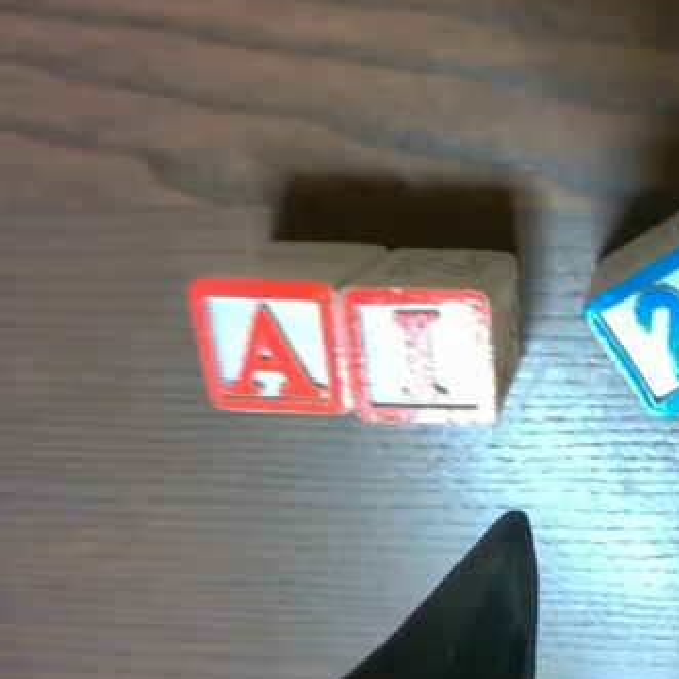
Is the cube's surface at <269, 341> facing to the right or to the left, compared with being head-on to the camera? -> to the left
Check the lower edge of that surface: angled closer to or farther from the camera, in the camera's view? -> farther from the camera
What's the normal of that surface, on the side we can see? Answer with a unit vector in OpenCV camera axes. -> x=-0.42, y=0.36, z=-0.83
